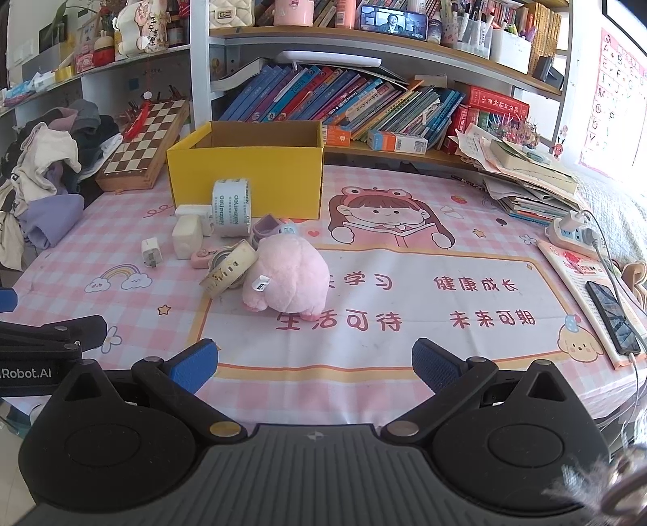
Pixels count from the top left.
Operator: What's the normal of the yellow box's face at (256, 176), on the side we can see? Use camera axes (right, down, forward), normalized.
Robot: [0.02, 0.64, -0.77]
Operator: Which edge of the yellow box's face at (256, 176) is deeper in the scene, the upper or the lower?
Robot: lower
